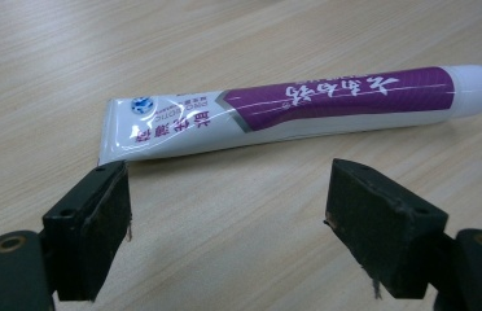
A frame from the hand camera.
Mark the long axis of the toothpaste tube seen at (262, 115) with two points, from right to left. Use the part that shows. (481, 90) and (95, 134)
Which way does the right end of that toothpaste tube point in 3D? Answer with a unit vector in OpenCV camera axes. (0.99, -0.11, 0.06)
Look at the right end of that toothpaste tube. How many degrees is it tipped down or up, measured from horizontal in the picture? 7° up
